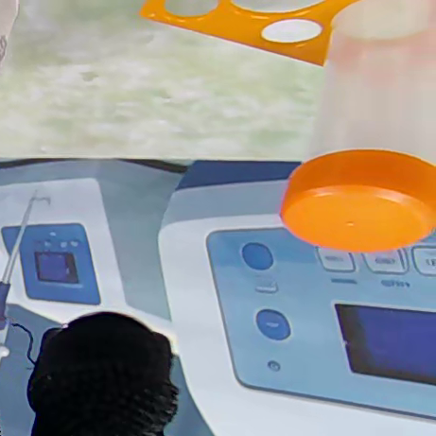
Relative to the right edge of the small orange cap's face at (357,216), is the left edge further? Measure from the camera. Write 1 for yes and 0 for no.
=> 1
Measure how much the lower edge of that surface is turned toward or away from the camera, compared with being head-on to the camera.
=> away by 53 degrees
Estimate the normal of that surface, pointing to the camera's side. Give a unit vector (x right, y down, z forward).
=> (-0.36, 0.77, -0.53)
